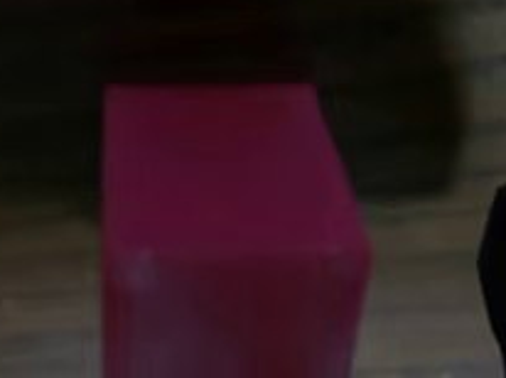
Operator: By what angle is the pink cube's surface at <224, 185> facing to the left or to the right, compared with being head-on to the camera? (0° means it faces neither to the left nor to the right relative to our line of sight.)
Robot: Right by 5°.
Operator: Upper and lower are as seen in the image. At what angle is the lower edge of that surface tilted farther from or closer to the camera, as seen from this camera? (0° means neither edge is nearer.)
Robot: Closer by 51°.
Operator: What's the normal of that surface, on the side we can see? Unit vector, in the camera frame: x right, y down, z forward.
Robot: [0.07, -0.78, -0.63]
